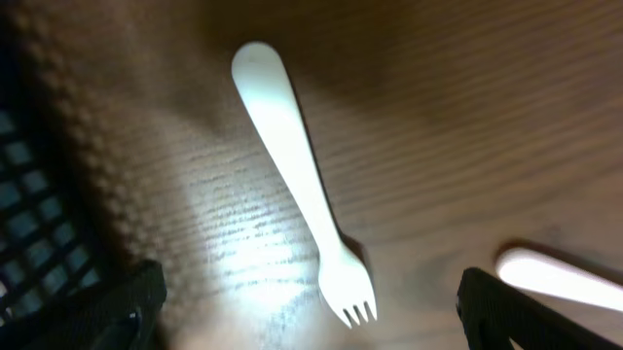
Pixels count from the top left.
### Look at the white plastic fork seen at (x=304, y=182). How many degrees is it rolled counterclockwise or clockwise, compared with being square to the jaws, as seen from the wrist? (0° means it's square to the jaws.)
CCW by 22 degrees

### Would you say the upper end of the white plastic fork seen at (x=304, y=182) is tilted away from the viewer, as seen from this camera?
no

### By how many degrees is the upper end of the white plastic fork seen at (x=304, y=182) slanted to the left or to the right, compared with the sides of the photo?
left by 23 degrees

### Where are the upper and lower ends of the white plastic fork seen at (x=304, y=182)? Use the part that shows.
(x=246, y=43) and (x=363, y=323)

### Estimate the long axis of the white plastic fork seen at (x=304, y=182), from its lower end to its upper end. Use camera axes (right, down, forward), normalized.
x=-0.36, y=-0.89, z=-0.27

